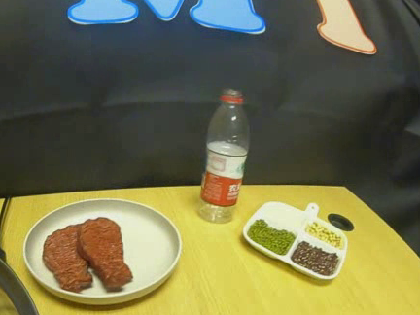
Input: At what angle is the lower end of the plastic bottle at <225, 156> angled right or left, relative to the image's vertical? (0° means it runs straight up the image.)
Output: left by 7°
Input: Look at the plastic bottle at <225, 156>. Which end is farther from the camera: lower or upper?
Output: lower
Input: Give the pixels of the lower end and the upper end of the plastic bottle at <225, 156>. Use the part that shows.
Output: <214, 222> and <231, 89>
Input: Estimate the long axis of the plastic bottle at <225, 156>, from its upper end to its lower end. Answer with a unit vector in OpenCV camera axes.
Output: (-0.13, 0.97, 0.18)
